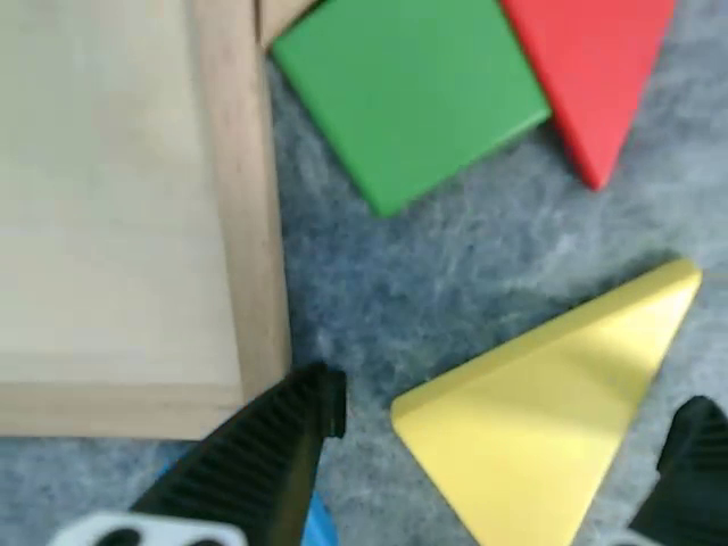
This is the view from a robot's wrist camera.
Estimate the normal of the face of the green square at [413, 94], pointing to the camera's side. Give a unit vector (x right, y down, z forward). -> x=-0.07, y=0.35, z=-0.93
